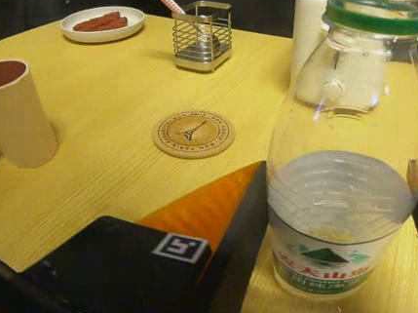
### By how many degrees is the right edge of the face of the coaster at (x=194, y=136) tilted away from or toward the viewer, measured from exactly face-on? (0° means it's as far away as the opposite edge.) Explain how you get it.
Normal (right, down, forward): [-0.09, -0.71, -0.70]
Result: 9 degrees toward

